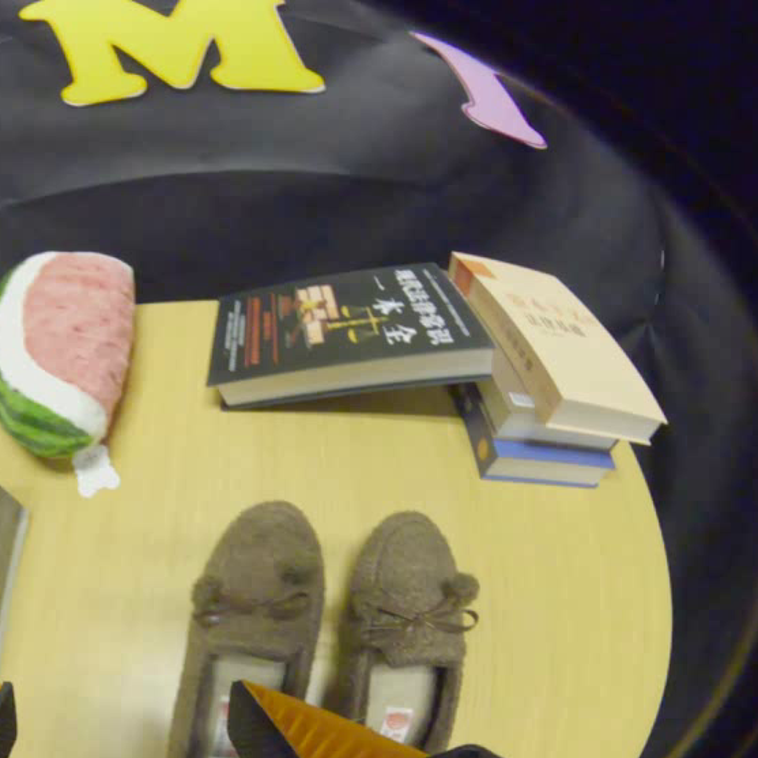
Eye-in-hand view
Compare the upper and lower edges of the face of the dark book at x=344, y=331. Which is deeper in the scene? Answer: The upper edge
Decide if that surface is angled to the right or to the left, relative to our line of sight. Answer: To the left
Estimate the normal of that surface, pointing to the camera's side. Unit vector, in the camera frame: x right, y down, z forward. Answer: x=-0.10, y=-0.72, z=-0.69
